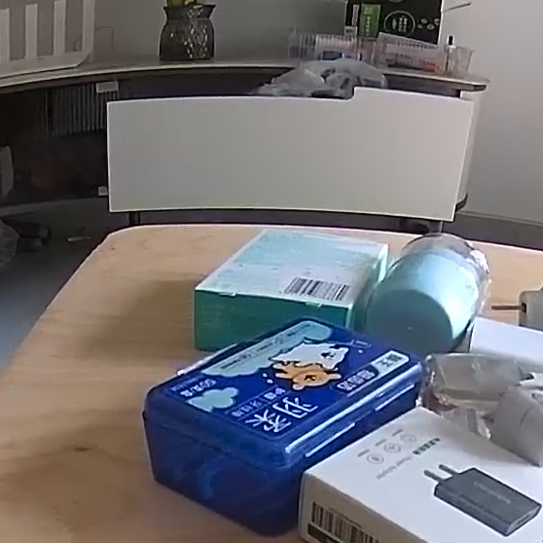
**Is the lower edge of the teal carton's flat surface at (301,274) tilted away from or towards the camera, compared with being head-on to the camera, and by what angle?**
70 degrees towards

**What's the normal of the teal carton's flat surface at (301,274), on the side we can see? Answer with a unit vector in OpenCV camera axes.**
(-0.02, -0.94, -0.33)

